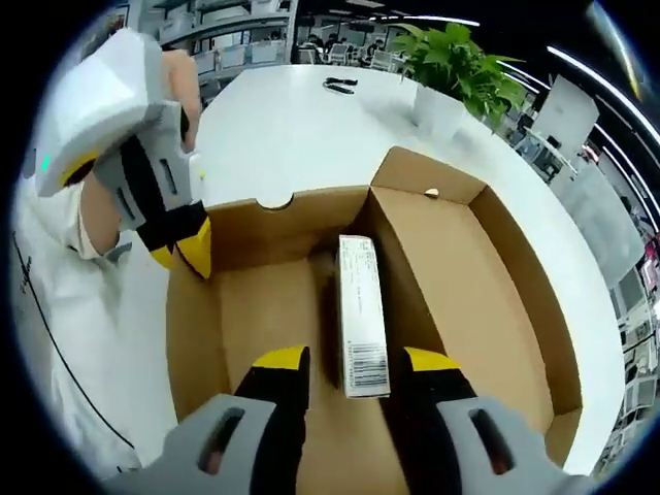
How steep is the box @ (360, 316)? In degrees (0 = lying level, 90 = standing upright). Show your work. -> Ends: upper (353, 234); lower (367, 398)
Axis, lower to upper (right, down, forward): x=-0.01, y=-0.82, z=0.57
Up: x=0.09, y=-0.56, z=-0.82
Result: 0 degrees.
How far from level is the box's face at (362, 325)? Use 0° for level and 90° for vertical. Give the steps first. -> Normal (right, down, forward): x=0.10, y=-0.56, z=-0.82
Up: x=0.09, y=-0.56, z=-0.82
Result: 1 degree.
